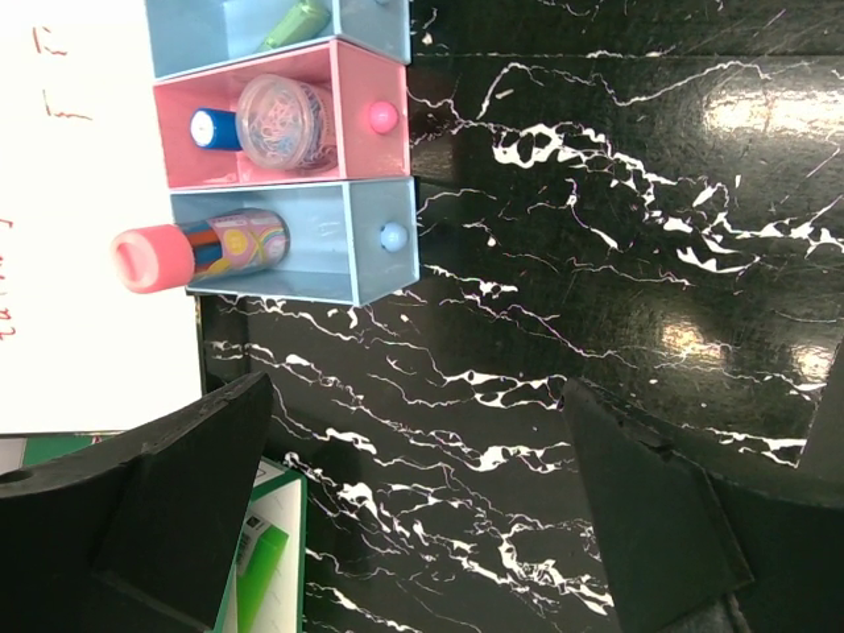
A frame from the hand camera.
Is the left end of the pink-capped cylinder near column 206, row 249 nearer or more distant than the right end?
nearer
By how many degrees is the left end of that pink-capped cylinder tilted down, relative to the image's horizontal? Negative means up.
10
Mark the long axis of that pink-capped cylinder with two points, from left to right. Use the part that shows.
column 115, row 266 and column 289, row 235
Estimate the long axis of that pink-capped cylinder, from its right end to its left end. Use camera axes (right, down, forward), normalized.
[-0.49, 0.25, -0.84]
